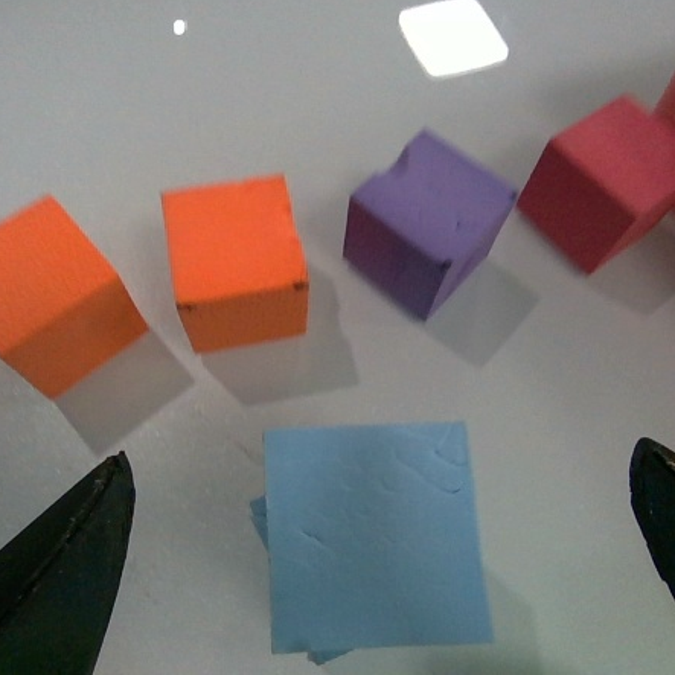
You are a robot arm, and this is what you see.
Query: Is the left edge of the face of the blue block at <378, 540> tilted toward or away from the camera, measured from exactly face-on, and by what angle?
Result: 7 degrees toward the camera.
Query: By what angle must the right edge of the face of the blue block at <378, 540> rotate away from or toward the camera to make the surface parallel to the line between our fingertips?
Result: 0 degrees.
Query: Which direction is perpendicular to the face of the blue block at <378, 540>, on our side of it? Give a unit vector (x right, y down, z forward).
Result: x=0.06, y=-0.40, z=-0.92
